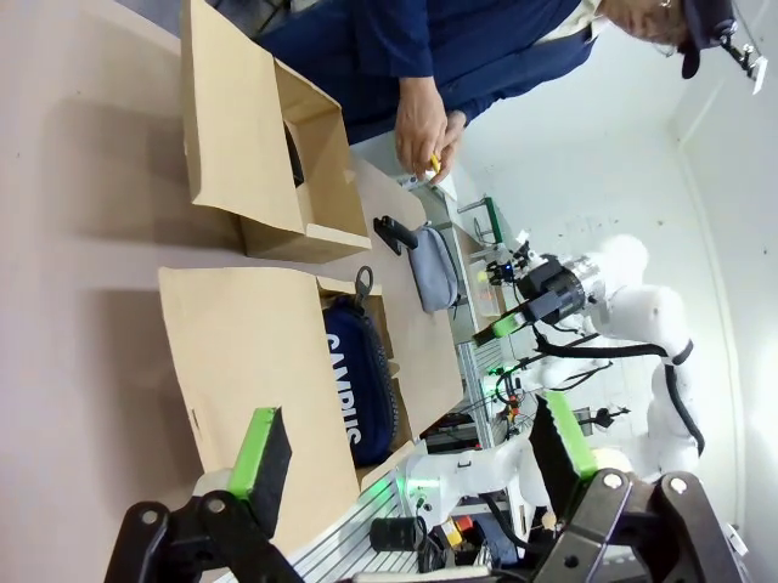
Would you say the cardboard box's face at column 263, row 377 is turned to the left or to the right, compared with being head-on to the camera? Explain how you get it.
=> Normal (right, down, forward): (0.88, -0.26, -0.39)
Result: to the right
